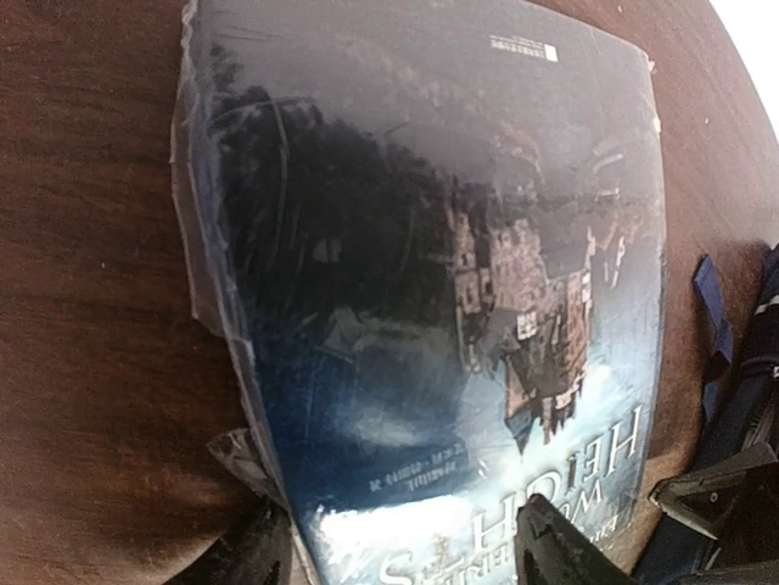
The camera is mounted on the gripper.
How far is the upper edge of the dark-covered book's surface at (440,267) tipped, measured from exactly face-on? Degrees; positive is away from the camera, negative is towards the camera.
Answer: -6
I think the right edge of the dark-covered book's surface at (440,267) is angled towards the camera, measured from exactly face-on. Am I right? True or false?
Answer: false
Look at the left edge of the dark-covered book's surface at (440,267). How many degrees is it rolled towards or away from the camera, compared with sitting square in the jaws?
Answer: towards the camera by 29 deg
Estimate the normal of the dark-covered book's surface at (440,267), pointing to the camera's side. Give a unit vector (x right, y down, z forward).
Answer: [0.46, 0.14, -0.88]
